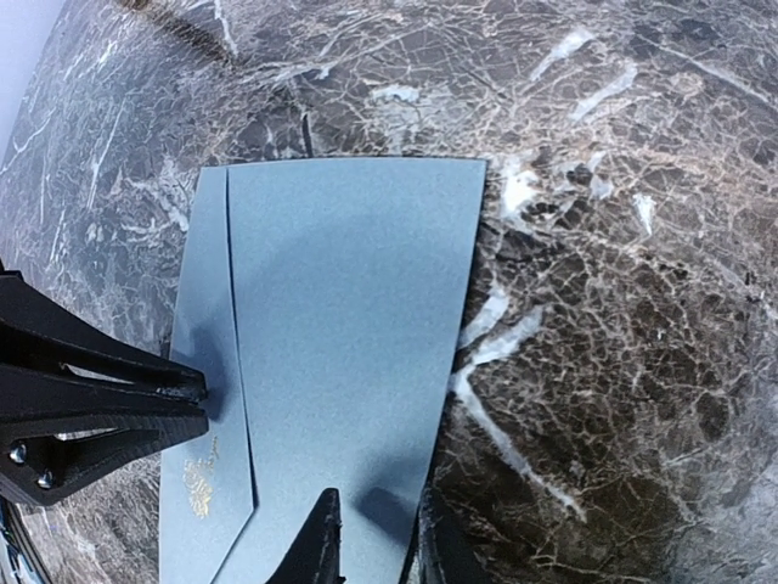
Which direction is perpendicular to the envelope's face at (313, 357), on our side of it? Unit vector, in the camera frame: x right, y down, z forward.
x=-0.45, y=-0.11, z=-0.89
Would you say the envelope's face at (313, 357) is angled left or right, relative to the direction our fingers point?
Left.
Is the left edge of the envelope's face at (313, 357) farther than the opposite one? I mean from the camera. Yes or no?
Yes.
